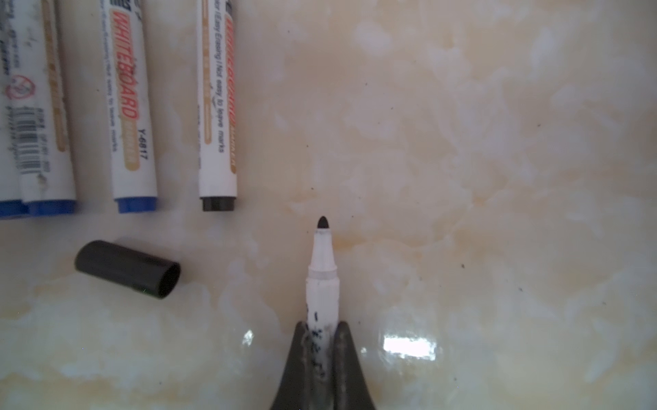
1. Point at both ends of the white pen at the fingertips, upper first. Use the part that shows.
[324, 216] and [321, 400]
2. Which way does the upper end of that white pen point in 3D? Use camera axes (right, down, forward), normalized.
[0.01, -1.00, 0.10]
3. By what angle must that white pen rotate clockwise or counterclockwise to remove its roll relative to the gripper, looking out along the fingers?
turn it 1° counterclockwise
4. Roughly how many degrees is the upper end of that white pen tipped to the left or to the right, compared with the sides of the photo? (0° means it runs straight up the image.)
1° to the right
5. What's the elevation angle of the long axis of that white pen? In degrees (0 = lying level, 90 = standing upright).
5°
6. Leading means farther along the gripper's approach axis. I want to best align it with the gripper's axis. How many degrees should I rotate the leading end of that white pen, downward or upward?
turn it 58° downward
